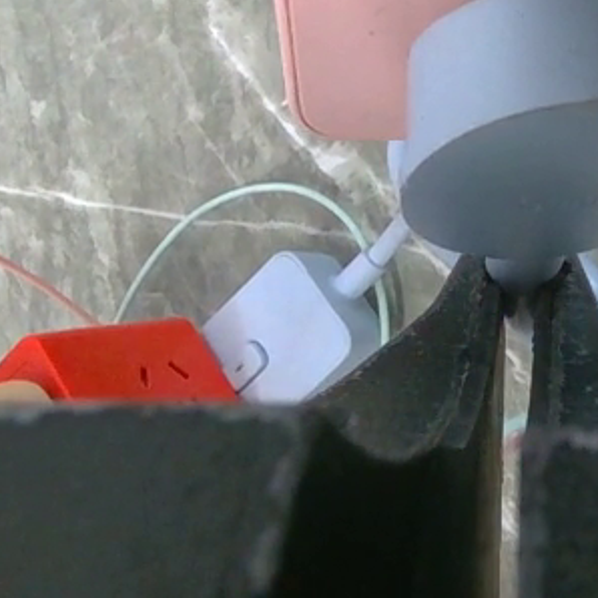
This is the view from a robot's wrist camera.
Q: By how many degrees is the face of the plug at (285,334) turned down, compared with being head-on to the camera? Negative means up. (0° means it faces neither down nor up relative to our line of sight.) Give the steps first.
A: Normal (right, down, forward): (-0.51, 0.01, -0.86)
Result: 3
